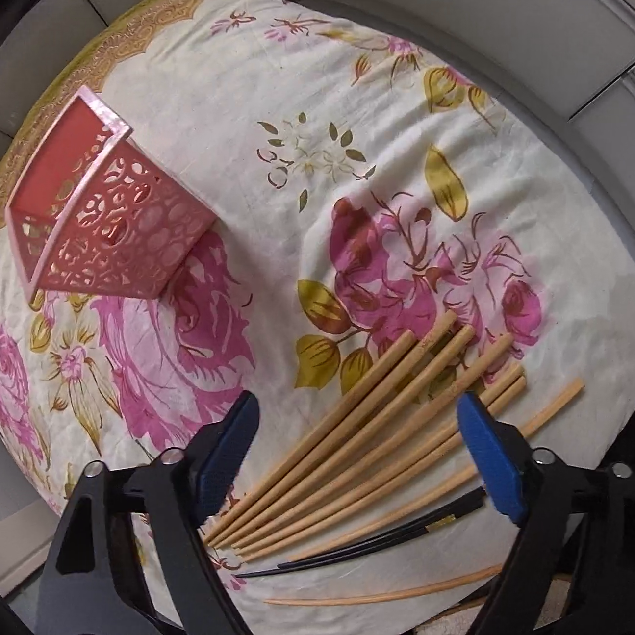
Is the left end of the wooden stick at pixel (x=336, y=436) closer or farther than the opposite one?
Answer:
Farther
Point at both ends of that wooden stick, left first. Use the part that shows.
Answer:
(x=210, y=545) and (x=454, y=313)
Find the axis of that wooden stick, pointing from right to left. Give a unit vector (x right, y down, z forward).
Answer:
x=-0.69, y=0.72, z=0.07
